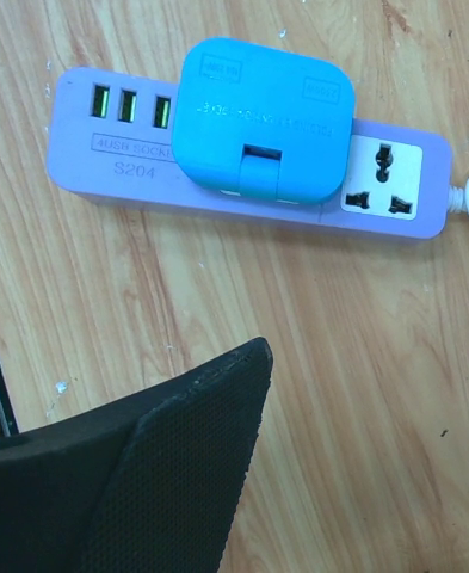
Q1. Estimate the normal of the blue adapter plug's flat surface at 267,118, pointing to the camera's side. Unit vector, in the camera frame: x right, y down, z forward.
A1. x=-0.09, y=0.01, z=-1.00

